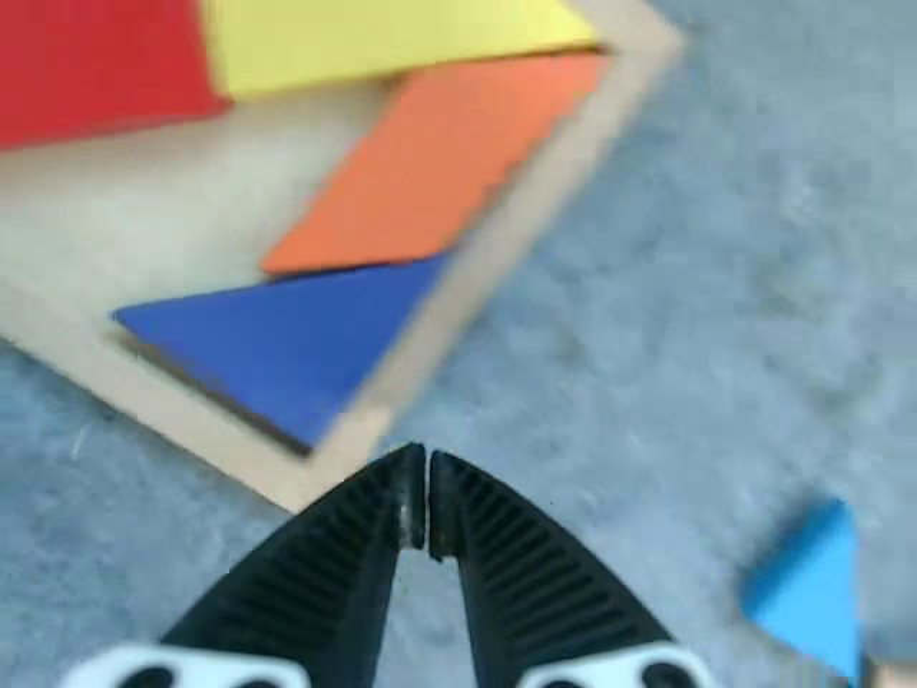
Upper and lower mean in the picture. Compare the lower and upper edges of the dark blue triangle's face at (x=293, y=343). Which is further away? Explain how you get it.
Normal (right, down, forward): (0.03, 0.21, -0.98)
Result: lower

